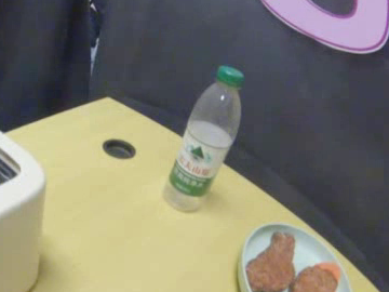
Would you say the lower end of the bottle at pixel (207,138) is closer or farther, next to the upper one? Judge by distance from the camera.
Farther

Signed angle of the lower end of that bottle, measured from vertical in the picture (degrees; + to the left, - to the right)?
20

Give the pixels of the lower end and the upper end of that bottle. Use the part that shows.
(178,209) and (230,67)

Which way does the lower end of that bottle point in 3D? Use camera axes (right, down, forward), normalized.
[-0.31, 0.88, 0.36]

